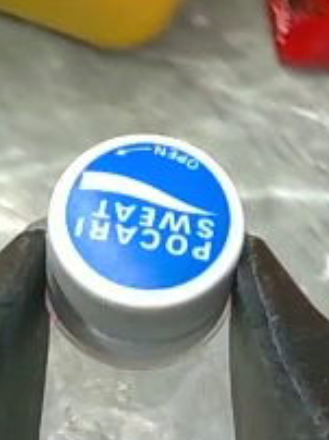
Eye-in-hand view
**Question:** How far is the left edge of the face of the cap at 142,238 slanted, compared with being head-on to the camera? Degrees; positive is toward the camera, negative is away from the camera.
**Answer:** 7

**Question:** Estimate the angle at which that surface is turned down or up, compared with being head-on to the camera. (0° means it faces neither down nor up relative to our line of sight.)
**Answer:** 26° up

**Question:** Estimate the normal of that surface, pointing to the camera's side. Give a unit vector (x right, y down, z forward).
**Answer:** (0.13, -0.46, -0.88)

